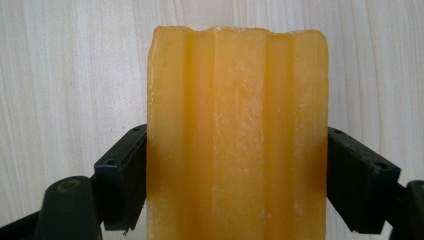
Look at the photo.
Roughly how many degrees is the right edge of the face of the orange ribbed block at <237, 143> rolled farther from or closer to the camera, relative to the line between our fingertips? 0 deg.
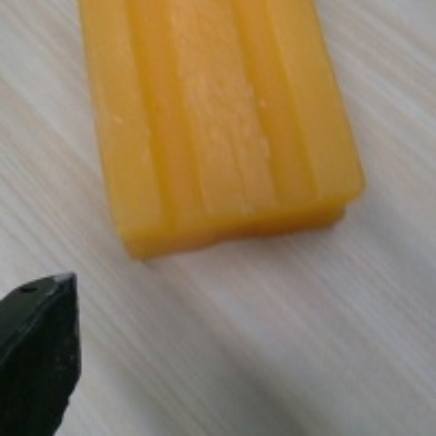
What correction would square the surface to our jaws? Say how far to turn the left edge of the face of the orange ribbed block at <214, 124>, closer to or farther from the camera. 0 deg.
